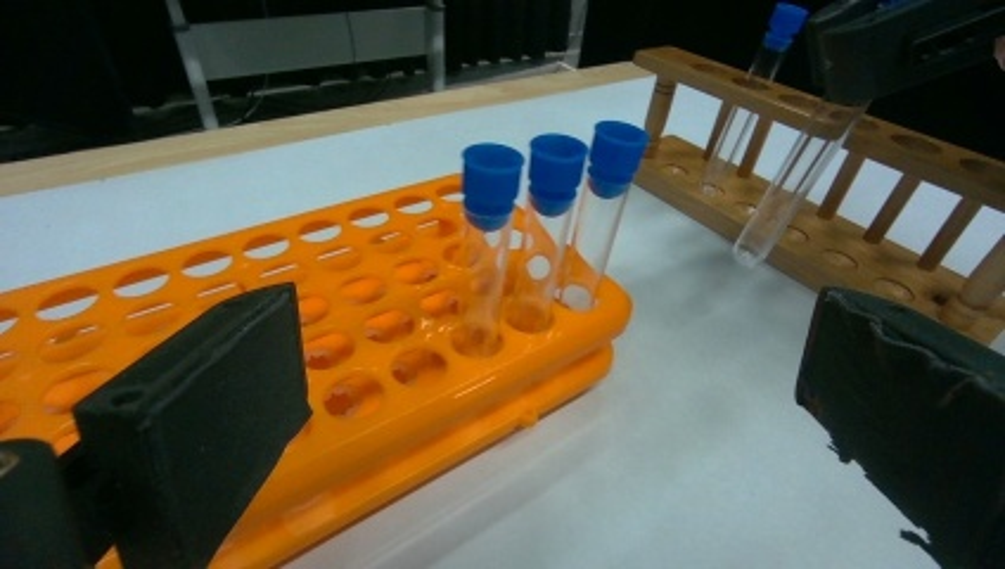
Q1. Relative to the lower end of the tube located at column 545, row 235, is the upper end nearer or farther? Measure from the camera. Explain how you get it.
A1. Ends: upper column 561, row 135; lower column 528, row 331
Axis, lower to upper (right, down, forward): x=0.07, y=-0.68, z=-0.73
Result: nearer

